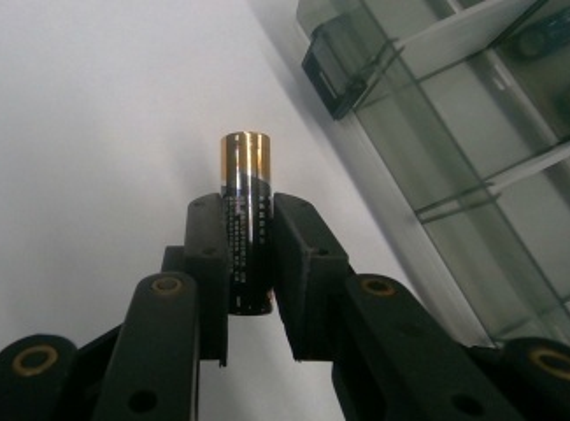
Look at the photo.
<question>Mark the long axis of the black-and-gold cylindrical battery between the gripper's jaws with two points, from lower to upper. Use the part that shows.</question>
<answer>(253,314) and (241,132)</answer>
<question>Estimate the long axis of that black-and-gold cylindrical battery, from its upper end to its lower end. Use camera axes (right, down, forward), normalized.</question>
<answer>[0.07, 1.00, -0.01]</answer>
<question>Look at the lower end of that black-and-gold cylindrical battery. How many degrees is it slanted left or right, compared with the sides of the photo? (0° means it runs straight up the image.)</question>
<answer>4° right</answer>
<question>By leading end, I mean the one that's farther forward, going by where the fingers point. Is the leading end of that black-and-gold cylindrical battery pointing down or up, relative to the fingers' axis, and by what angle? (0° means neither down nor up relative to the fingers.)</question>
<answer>71° up</answer>
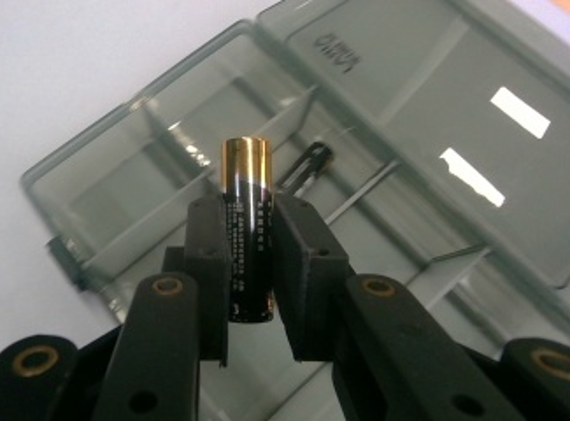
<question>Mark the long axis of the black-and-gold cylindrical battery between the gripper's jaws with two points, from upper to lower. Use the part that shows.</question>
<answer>(246,137) and (253,321)</answer>
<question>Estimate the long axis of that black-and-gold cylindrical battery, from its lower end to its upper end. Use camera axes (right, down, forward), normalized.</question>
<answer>[-0.05, -0.99, 0.14]</answer>
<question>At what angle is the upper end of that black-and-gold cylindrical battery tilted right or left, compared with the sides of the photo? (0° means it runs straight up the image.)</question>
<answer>2° left</answer>
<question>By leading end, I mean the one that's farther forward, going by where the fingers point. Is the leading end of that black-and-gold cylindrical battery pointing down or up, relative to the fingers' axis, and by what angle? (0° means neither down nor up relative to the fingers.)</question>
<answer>64° up</answer>
